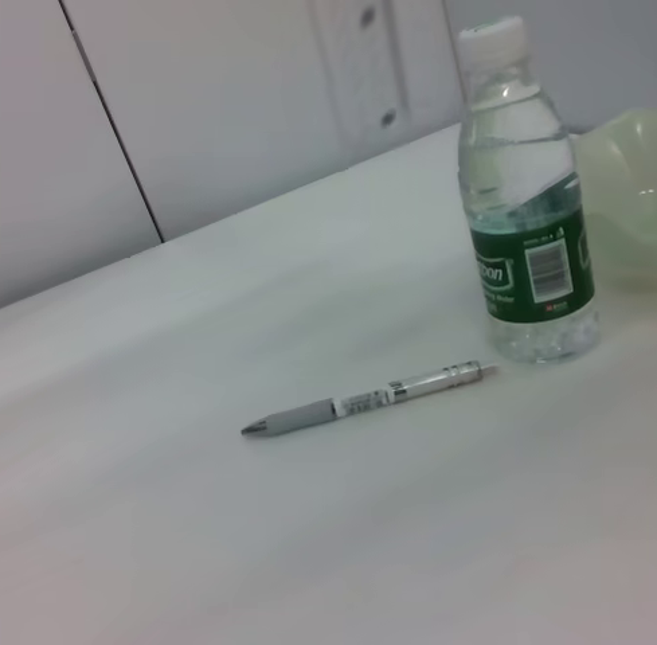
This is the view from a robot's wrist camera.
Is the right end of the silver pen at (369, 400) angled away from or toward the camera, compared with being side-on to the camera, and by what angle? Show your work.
Ends: right (496, 366); left (242, 434)
Axis, left to right (right, down, forward): [0.96, -0.27, -0.11]
Result: toward the camera by 5 deg
